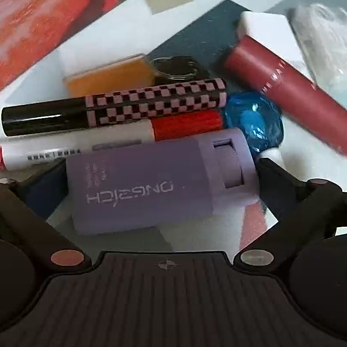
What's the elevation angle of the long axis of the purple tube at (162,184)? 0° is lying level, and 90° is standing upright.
5 degrees.
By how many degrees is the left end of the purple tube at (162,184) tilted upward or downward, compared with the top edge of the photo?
Down by 11 degrees.
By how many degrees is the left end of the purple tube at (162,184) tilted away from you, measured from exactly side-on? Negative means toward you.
-4
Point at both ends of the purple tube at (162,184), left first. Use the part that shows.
(69,200) and (254,163)
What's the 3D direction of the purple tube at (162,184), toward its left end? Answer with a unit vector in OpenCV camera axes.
(-0.97, 0.20, -0.11)
